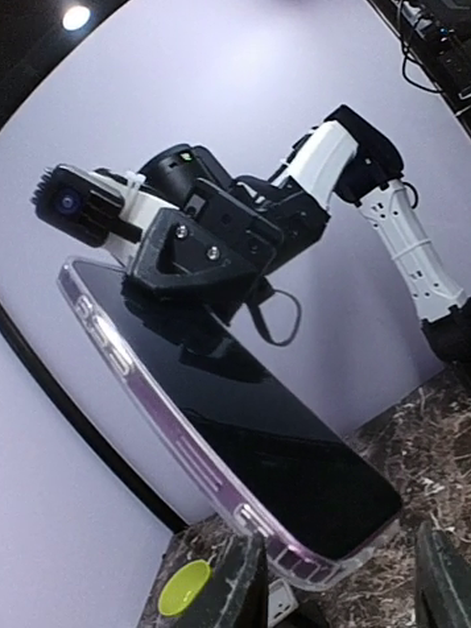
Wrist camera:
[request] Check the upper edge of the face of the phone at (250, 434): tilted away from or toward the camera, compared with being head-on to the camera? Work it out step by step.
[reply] Normal (right, down, forward): x=0.53, y=-0.81, z=-0.24
Result: Away.
